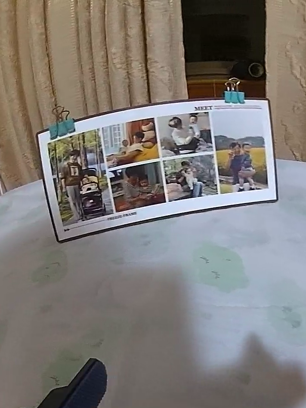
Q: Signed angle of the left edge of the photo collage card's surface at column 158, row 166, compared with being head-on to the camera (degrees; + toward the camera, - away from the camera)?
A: 4
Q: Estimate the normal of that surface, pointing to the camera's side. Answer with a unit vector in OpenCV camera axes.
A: (0.05, 0.13, -0.99)
